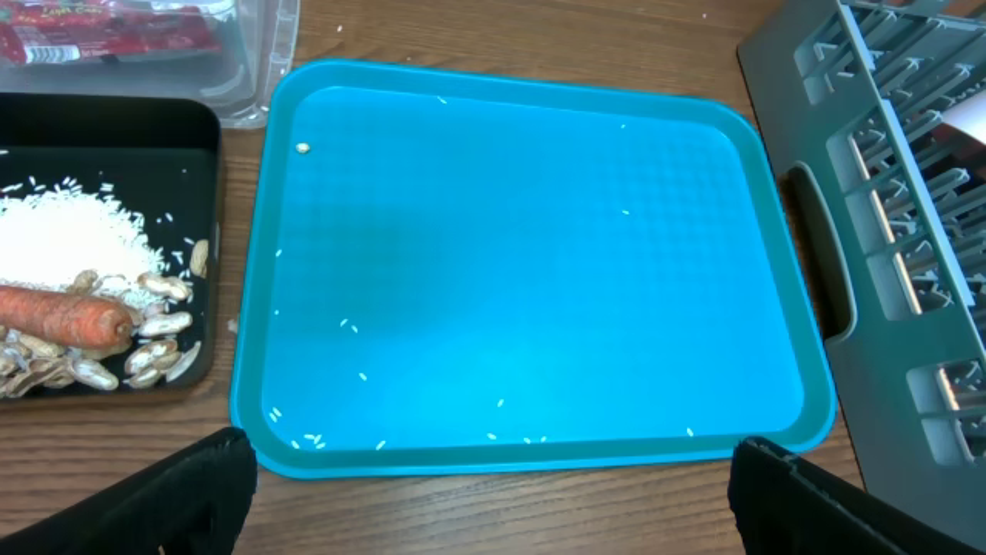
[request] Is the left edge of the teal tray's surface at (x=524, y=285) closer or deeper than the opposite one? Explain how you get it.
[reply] Normal (right, down, forward): x=0.20, y=-0.37, z=-0.91
Result: closer
